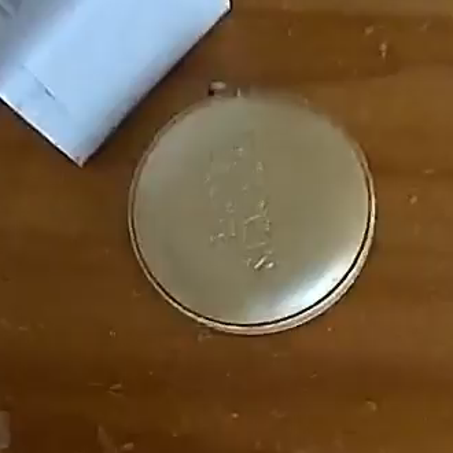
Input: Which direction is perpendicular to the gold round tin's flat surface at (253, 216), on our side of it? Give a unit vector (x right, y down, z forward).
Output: (-0.19, -0.25, -0.95)
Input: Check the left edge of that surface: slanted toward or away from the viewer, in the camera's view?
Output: Away
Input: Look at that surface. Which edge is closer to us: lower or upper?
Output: Lower
